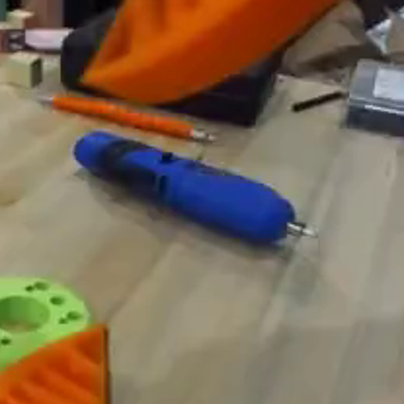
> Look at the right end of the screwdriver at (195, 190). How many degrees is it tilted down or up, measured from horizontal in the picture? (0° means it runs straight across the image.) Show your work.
Ends: right (315, 238); left (76, 143)
Result: Down by 22°.
